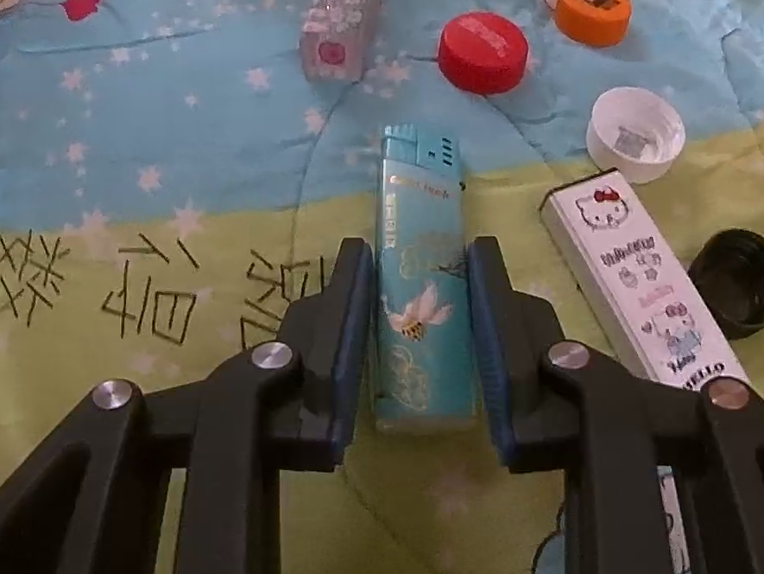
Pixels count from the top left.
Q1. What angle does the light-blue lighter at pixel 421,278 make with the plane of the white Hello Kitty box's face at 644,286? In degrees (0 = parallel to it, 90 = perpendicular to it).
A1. 5°

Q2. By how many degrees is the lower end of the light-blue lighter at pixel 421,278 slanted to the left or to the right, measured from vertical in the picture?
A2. 0°

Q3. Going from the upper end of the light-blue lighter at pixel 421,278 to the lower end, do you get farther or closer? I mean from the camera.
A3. closer

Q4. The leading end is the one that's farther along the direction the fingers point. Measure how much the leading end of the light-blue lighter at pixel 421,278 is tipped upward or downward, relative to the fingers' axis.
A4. 38° up

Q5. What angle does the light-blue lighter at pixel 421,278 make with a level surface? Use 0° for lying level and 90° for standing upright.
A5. 5°

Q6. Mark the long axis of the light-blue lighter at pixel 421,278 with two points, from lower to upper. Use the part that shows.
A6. 421,429 and 421,125

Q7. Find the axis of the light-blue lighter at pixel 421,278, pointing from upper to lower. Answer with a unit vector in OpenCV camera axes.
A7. (-0.03, 0.95, -0.31)

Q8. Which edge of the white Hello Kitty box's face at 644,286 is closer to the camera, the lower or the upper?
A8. lower

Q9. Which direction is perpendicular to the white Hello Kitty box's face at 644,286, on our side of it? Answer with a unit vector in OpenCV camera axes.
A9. (-0.01, -0.40, -0.92)

